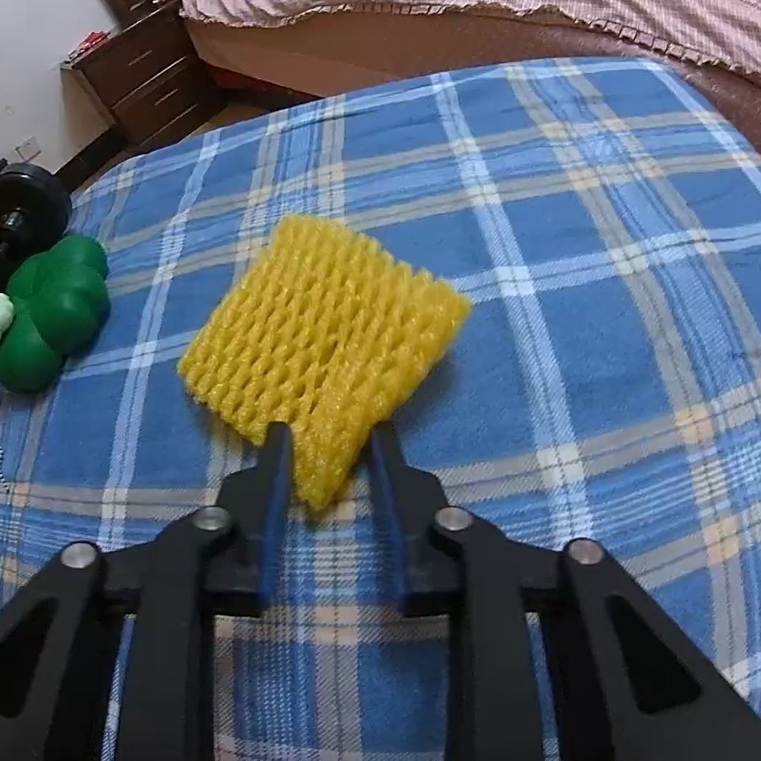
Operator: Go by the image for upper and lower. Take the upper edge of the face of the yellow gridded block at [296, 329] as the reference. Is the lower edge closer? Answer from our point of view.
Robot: yes
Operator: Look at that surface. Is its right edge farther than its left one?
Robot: no
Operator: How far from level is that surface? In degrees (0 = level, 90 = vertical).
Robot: 8 deg
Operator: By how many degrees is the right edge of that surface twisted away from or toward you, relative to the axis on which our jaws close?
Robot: 22 deg toward me
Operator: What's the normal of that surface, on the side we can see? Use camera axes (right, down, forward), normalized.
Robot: [-0.27, -0.32, -0.91]
